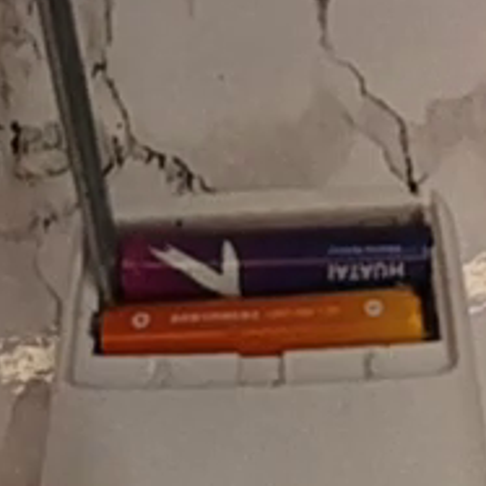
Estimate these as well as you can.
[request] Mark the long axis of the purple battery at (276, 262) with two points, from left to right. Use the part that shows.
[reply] (119, 269) and (433, 253)
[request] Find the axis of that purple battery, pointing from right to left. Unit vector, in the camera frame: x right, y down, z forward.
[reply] [-0.99, 0.05, 0.09]
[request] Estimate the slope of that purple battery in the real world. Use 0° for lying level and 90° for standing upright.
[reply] 7°
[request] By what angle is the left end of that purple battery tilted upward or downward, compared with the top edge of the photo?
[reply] down by 3°
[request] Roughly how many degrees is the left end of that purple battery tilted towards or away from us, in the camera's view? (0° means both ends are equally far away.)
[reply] away by 3°
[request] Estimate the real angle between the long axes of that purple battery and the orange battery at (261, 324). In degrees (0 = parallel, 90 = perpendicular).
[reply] 2°
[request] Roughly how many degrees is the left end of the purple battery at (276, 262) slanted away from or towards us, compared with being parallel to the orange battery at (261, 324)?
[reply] towards by 1°
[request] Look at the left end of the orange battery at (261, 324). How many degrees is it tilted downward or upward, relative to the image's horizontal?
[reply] down by 3°
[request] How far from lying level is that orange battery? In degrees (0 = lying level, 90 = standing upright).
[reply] 5°
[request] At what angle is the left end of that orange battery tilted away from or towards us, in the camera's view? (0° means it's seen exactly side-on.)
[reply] away by 6°
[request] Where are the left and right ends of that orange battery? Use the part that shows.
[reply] (99, 331) and (423, 313)
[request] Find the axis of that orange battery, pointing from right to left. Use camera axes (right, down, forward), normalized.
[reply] [-0.99, 0.06, 0.11]
